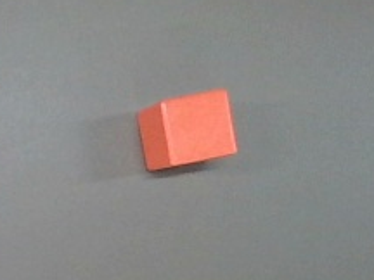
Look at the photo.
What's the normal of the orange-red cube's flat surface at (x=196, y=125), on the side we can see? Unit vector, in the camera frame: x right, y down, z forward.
(0.37, -0.11, -0.92)
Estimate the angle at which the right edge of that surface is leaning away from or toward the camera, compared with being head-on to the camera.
Away from the camera by 22°
